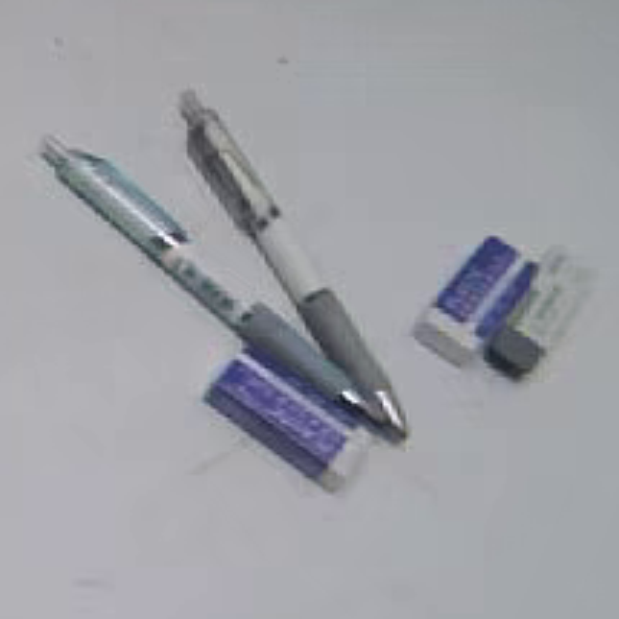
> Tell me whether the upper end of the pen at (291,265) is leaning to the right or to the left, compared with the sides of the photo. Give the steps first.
Ends: upper (180,96); lower (406,436)
Result: left
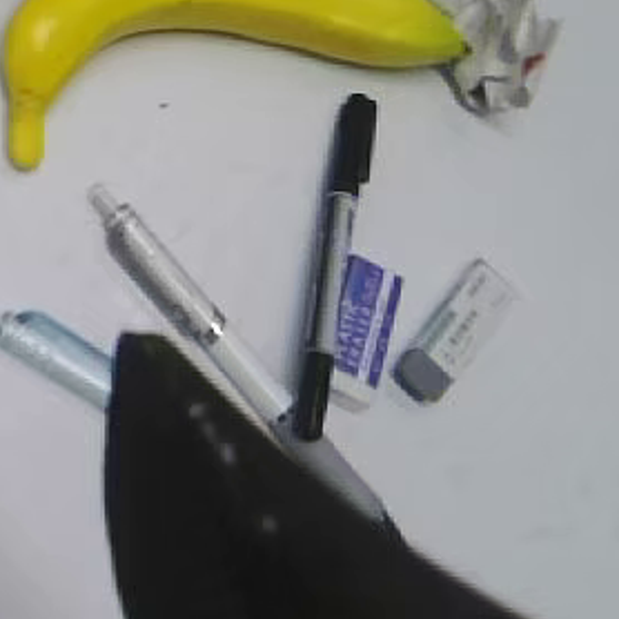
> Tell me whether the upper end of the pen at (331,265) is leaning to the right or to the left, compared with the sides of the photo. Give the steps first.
Ends: upper (359,94); lower (304,440)
Result: right
